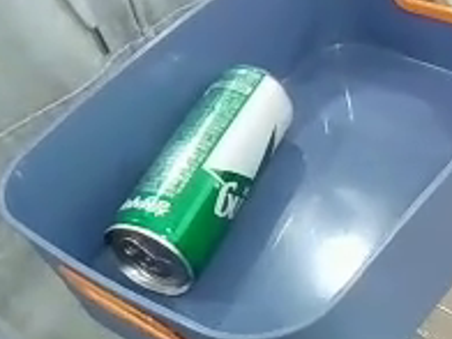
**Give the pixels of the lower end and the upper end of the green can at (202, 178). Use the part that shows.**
(136, 283) and (272, 75)

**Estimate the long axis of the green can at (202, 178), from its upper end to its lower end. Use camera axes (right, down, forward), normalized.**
[-0.45, 0.71, -0.54]

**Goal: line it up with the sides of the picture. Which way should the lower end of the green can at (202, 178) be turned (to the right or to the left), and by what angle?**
turn it right by 33°

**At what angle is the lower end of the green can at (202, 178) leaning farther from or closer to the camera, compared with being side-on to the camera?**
closer by 32°

